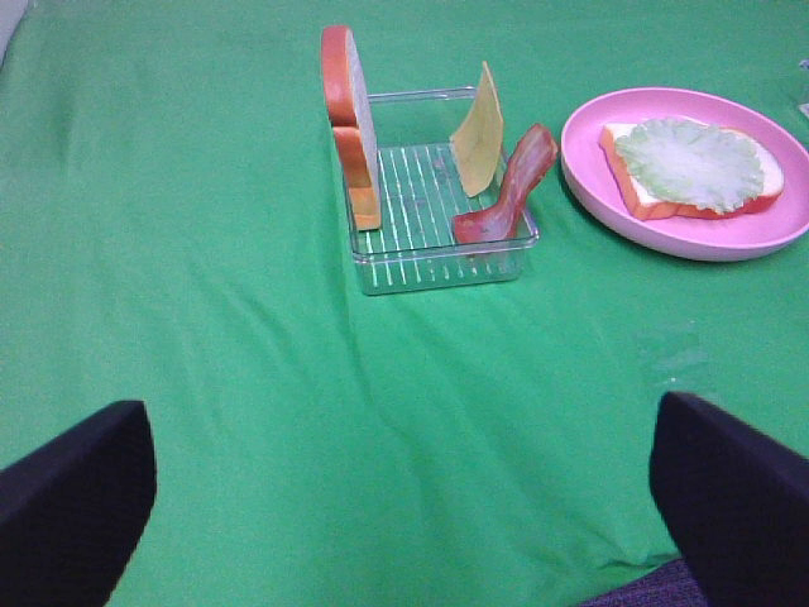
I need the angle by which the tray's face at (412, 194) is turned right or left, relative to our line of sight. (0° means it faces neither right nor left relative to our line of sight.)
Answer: Right by 2°
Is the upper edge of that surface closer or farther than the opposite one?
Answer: Farther
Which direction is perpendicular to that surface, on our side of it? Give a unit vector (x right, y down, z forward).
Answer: (0.02, -0.61, -0.79)
